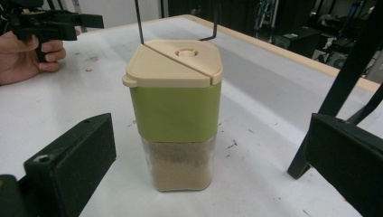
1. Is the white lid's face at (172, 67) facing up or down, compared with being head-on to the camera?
up
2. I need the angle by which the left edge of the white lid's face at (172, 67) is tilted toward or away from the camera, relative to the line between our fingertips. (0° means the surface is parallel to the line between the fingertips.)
0°
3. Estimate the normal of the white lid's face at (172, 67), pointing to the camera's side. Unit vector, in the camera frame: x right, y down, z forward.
(0.00, -0.78, -0.63)
